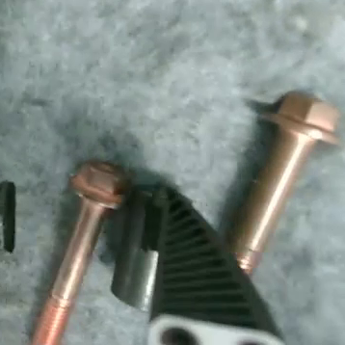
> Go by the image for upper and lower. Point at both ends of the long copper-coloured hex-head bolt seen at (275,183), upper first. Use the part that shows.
(315,97) and (236,267)
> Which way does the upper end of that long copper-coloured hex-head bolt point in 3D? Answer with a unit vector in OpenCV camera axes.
[0.39, -0.91, -0.18]
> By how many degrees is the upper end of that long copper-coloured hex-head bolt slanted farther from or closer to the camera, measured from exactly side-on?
Closer to the camera by 7 deg
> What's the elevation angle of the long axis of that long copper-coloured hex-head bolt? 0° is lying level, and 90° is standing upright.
3 deg
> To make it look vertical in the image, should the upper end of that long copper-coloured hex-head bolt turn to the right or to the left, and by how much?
Turn it to the left by 25 deg
